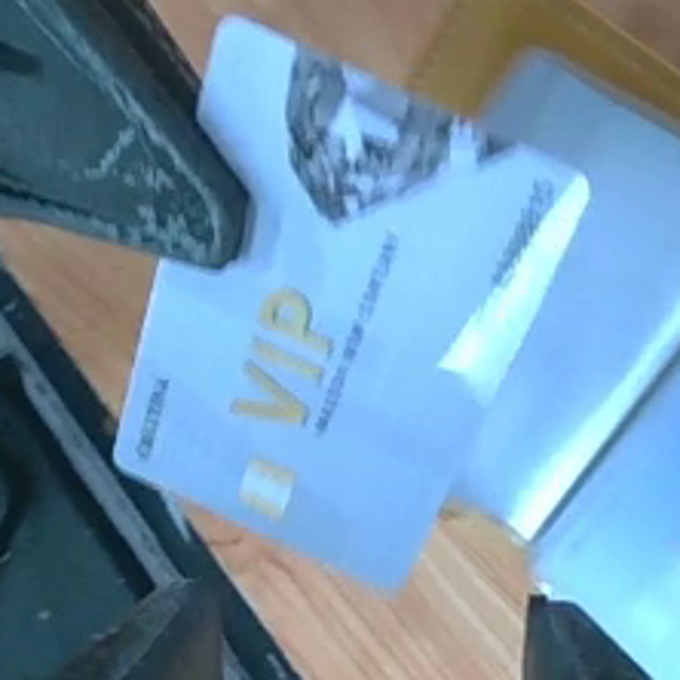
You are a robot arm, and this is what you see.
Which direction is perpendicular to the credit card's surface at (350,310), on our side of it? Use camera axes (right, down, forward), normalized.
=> (-0.30, 0.50, -0.81)
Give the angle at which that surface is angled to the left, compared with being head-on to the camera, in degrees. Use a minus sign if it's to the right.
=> 20
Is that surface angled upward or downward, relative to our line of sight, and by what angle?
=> down by 30°
